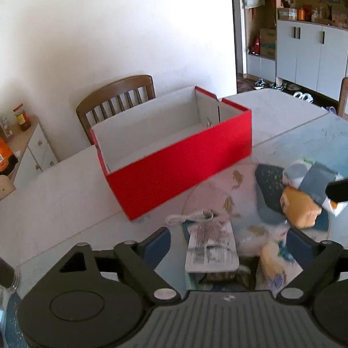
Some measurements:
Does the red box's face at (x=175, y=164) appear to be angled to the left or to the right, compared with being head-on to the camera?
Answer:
Right.
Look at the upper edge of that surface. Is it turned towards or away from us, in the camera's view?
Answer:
Towards.
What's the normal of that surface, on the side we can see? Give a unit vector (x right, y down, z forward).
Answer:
(0.45, 0.54, -0.71)
